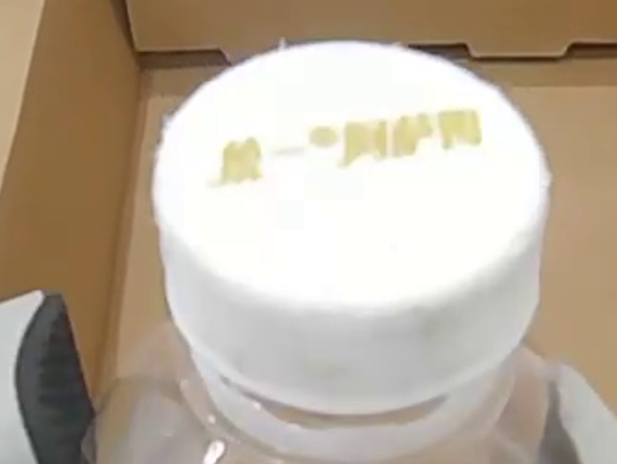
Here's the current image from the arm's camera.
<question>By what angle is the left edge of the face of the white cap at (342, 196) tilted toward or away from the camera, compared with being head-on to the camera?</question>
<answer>1° away from the camera</answer>
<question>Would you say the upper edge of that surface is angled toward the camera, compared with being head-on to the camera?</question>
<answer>no</answer>
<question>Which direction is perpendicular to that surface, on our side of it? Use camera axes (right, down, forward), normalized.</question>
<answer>[-0.05, -0.66, -0.75]</answer>
